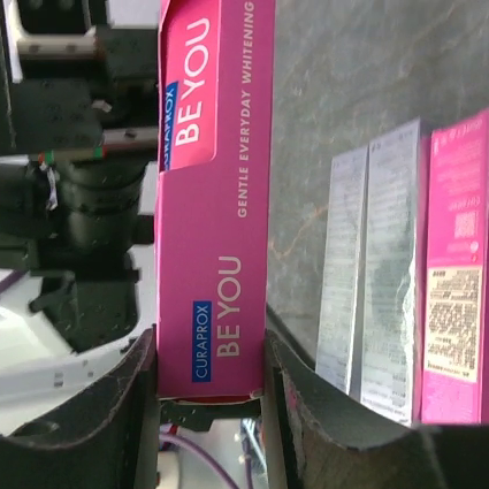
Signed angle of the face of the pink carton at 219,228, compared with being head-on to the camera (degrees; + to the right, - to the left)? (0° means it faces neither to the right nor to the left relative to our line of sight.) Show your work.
Normal (right, down, forward): x=0.18, y=-0.08, z=-0.98
Result: 7

